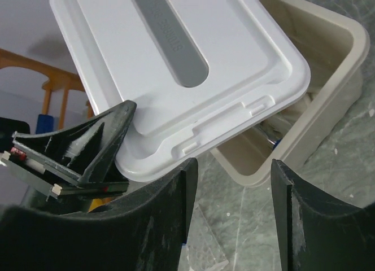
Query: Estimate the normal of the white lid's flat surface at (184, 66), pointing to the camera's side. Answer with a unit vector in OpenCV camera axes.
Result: (-0.28, -0.29, -0.92)
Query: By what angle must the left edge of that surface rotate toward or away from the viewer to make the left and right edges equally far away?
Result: turn it 19° toward the viewer
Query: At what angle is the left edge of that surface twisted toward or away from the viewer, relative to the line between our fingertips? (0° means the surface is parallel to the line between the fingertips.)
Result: 3° away
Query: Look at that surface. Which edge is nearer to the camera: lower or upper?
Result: lower
